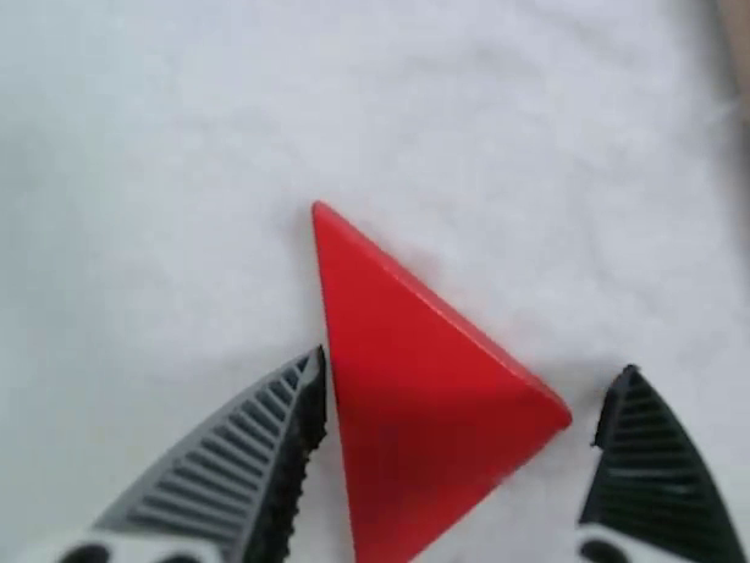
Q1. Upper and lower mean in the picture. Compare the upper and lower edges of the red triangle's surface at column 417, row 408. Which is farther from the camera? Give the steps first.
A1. Normal (right, down, forward): (-0.13, 0.30, -0.94)
Result: lower

